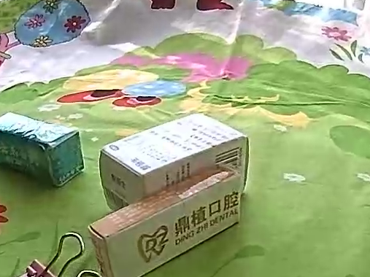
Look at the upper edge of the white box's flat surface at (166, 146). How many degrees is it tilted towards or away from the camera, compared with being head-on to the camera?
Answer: Away by 62°.
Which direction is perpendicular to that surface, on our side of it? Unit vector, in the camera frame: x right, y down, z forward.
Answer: [-0.04, -0.89, -0.45]
